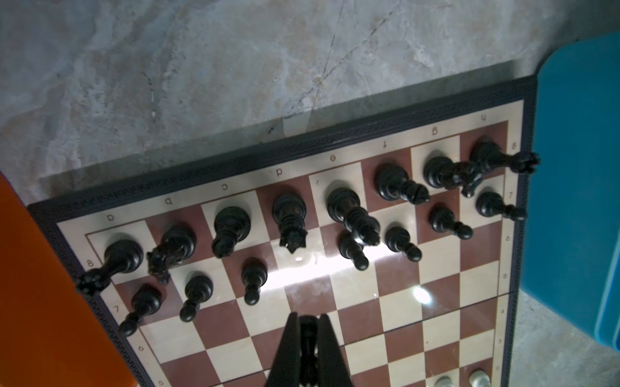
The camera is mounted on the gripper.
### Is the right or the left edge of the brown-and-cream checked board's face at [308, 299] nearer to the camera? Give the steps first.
Normal (right, down, forward): x=0.15, y=0.27, z=-0.95
Result: left

